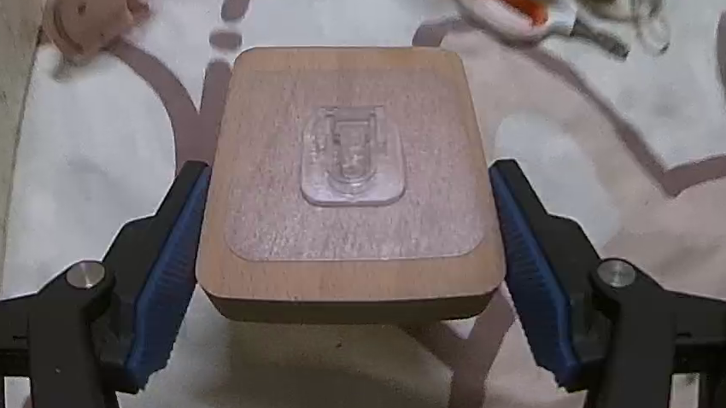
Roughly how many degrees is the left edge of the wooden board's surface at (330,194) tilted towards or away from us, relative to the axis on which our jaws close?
0 degrees
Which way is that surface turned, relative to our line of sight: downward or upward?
Up
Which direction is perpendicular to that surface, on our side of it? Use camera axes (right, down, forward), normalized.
(0.03, -0.53, -0.85)
